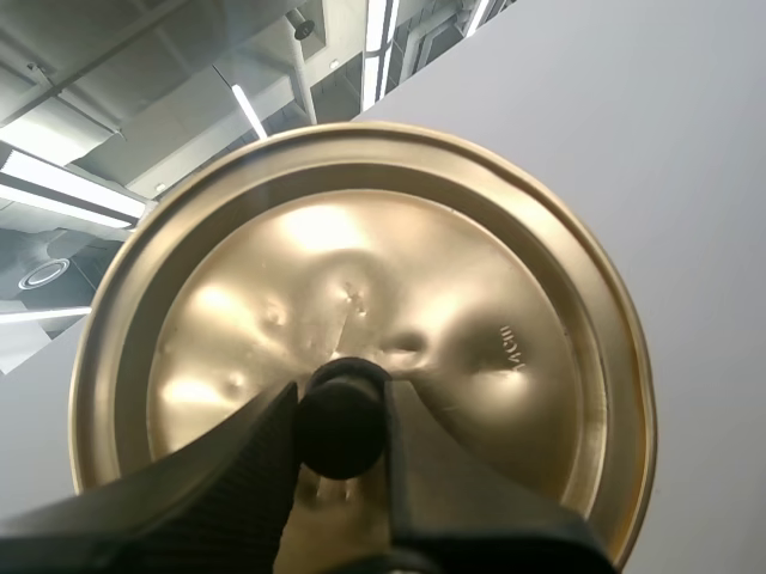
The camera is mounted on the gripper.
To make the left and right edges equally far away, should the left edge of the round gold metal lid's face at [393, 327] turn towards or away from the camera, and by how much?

Turn it towards the camera by 5°

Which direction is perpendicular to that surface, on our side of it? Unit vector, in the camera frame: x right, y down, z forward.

[-0.11, -0.08, -0.99]

